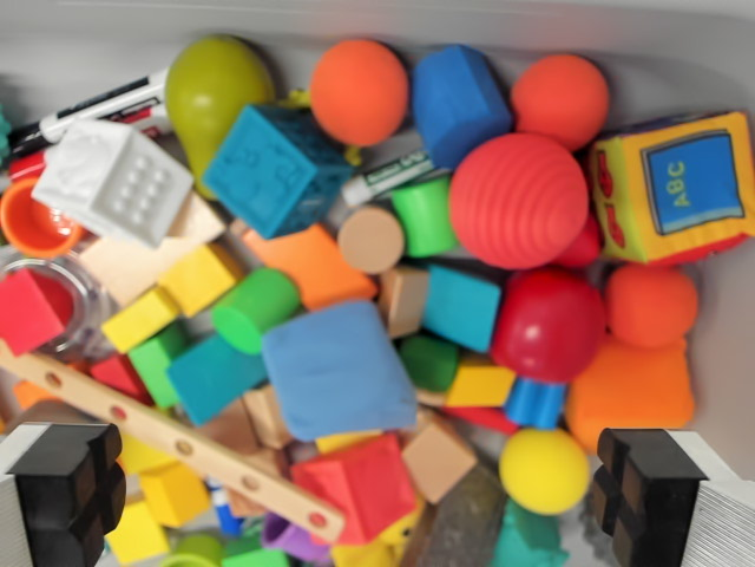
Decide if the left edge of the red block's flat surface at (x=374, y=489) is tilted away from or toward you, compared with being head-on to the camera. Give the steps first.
Normal (right, down, forward): [0.65, -0.30, -0.70]
Result: Toward me

